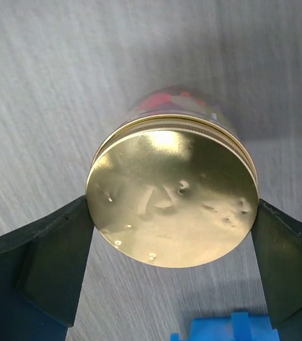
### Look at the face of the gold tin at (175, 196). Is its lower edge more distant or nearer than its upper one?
More distant.

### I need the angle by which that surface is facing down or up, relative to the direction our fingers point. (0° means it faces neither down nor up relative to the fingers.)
21° up.

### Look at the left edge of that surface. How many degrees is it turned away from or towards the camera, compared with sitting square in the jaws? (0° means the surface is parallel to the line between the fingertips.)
3° away.

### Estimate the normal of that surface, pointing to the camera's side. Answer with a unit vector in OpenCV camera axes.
(-0.15, 0.49, -0.86)

